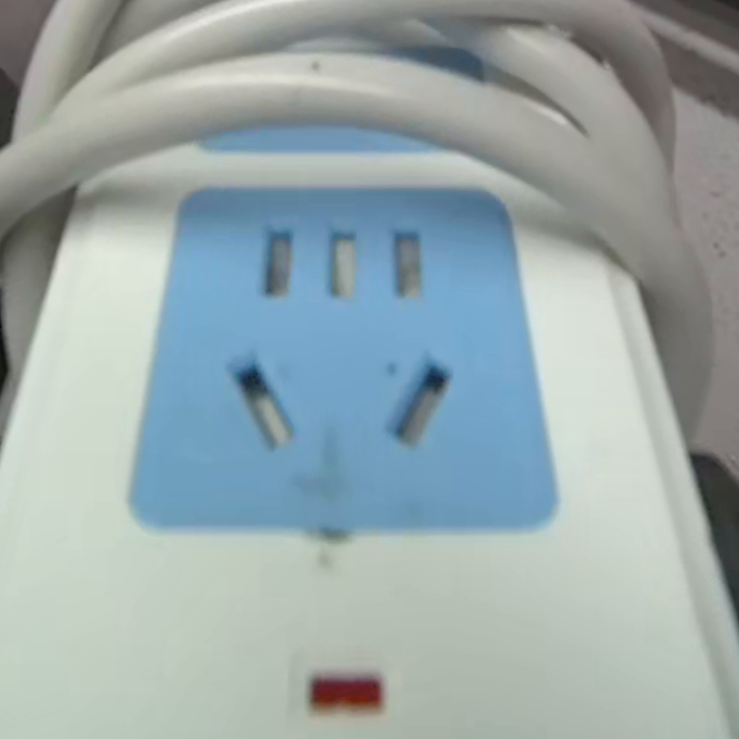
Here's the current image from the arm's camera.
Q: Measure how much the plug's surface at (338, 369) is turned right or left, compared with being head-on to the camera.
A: right by 4 degrees
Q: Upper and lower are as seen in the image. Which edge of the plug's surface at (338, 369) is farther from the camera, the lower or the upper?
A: the upper edge
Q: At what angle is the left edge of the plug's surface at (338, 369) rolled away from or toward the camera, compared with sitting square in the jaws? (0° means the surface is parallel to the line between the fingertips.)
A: toward the camera by 3 degrees
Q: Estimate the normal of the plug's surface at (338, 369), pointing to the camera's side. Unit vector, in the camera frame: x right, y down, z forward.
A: x=0.08, y=-0.55, z=-0.83
